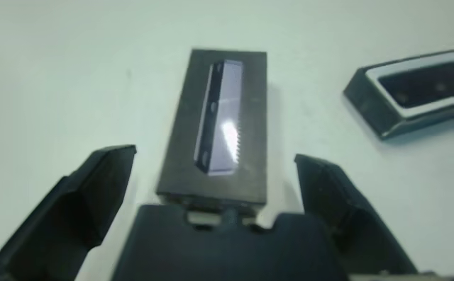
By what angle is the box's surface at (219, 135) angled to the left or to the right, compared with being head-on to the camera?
1° to the right
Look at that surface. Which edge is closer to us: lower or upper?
the lower edge
